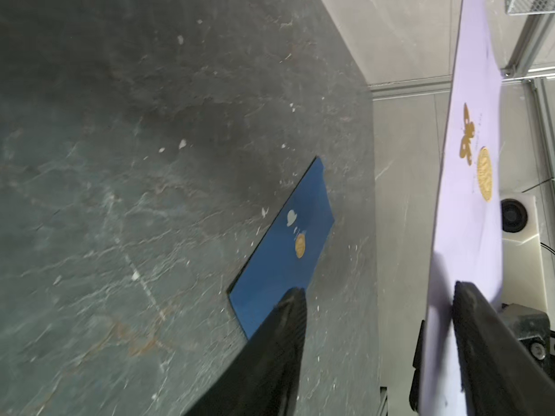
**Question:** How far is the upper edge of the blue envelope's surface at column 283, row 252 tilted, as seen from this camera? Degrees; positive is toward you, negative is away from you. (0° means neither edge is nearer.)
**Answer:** 0

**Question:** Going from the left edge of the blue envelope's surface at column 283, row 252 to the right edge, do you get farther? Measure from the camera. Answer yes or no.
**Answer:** Yes.

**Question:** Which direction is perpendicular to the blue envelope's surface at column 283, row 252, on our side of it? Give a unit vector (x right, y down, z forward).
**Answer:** [0.86, -0.04, -0.51]

